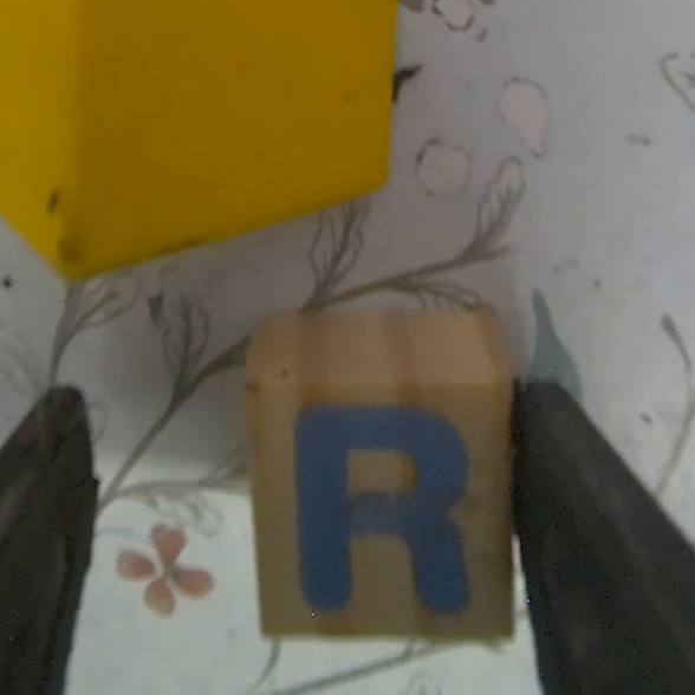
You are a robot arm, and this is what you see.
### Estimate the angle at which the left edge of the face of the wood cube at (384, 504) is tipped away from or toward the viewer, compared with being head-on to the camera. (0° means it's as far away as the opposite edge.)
0 degrees.

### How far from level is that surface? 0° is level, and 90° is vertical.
3 degrees.

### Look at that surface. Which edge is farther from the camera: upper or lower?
The lower edge.

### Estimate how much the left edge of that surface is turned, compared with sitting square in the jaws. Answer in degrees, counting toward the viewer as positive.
-5

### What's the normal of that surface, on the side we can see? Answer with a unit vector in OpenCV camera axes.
x=-0.04, y=0.45, z=-0.89

